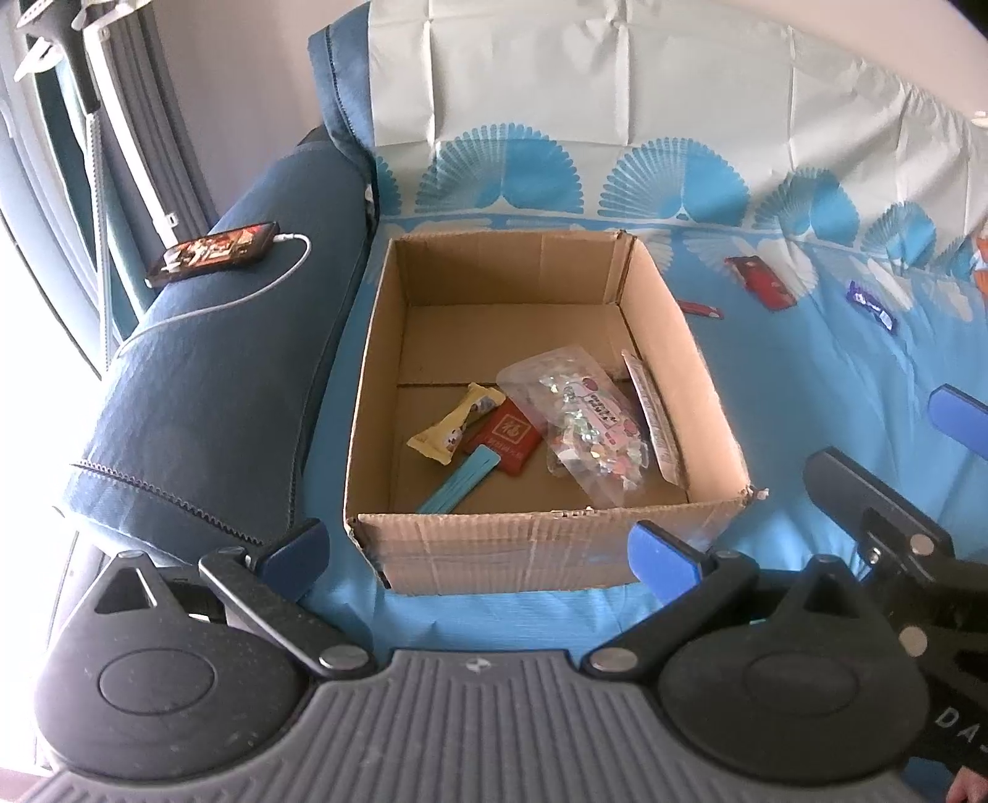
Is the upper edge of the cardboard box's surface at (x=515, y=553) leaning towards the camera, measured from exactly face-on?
yes

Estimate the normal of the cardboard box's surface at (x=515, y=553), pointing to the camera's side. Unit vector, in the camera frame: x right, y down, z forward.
[0.03, 0.71, -0.70]

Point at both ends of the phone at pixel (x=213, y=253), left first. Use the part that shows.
(x=147, y=274) and (x=280, y=235)

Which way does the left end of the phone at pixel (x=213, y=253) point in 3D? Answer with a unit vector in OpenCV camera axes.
[-0.98, 0.15, -0.13]

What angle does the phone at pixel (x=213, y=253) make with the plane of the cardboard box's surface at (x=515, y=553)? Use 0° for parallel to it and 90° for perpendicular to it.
10°

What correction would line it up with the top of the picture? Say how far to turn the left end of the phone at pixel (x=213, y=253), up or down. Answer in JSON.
{"turn": "up", "degrees": 16}

